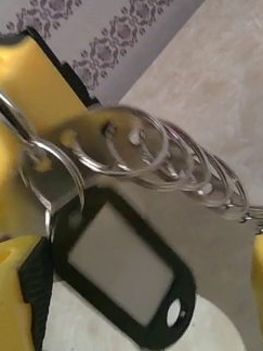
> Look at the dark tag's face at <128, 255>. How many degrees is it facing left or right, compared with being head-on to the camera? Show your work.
Normal (right, down, forward): [0.44, 0.14, -0.89]
Result: 27 degrees right.
